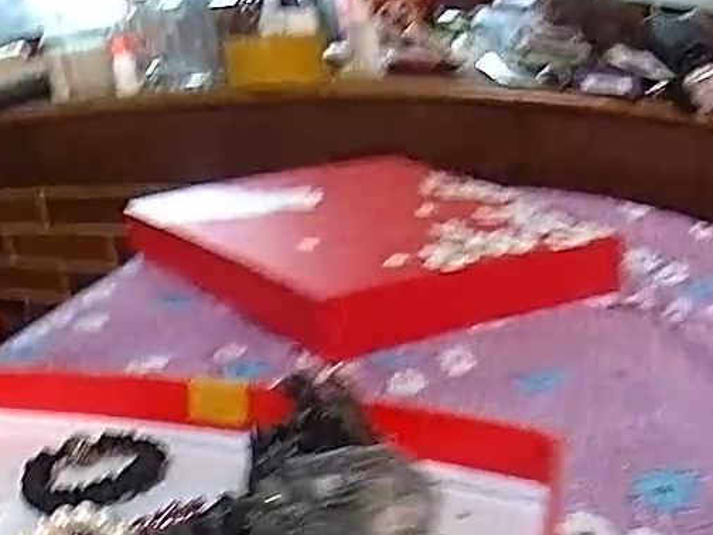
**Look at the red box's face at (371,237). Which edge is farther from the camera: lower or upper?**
upper

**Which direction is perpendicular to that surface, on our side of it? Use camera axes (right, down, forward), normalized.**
[-0.01, -0.94, -0.34]

